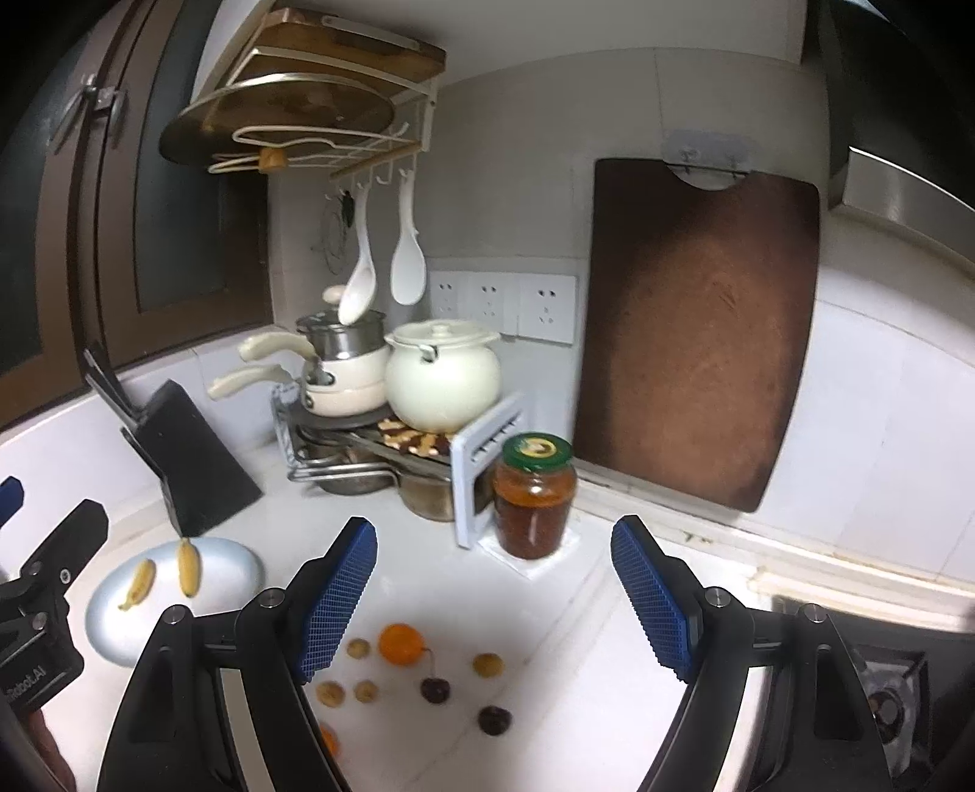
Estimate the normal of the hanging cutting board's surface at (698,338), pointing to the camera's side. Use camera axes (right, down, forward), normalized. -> [-0.59, 0.27, -0.76]
